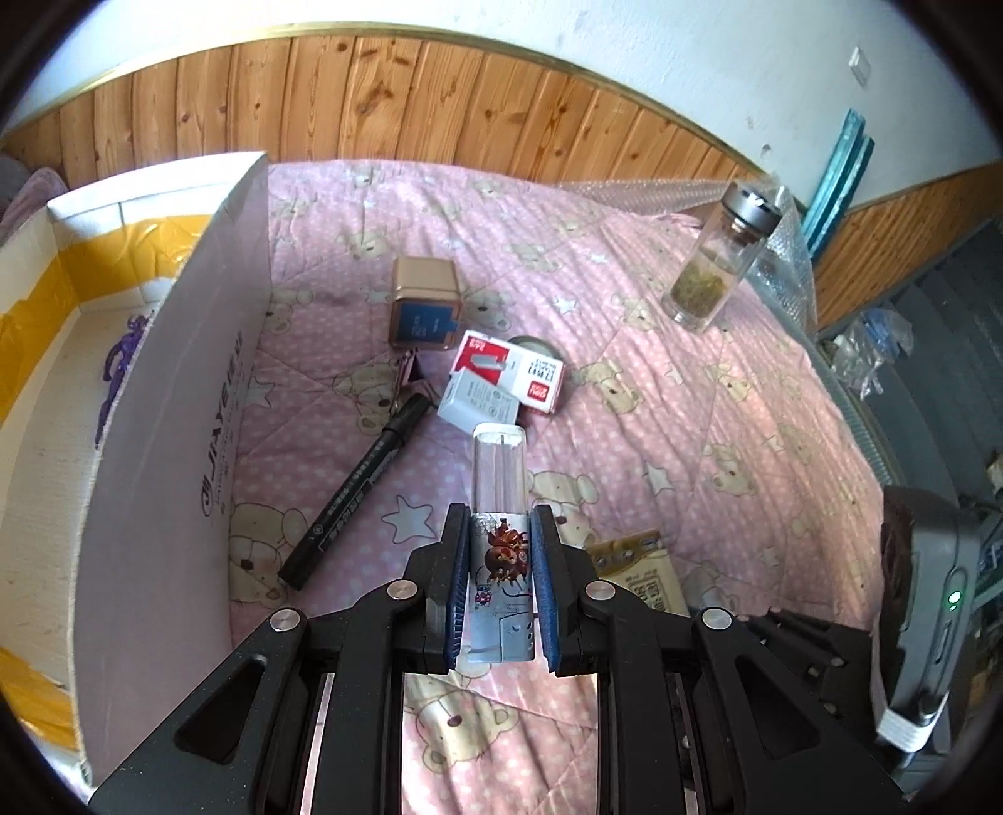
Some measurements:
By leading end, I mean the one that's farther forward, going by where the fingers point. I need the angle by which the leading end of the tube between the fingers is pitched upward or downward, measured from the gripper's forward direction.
up by 40 degrees
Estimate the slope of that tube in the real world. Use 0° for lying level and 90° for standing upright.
2 degrees
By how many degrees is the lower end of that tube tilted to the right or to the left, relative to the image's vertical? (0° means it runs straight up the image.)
0 degrees
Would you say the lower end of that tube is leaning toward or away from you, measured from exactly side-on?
toward
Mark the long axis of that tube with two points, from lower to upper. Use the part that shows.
<501, 663> and <499, 423>
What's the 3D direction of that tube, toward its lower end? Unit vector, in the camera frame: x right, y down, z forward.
x=0.01, y=0.81, z=-0.59
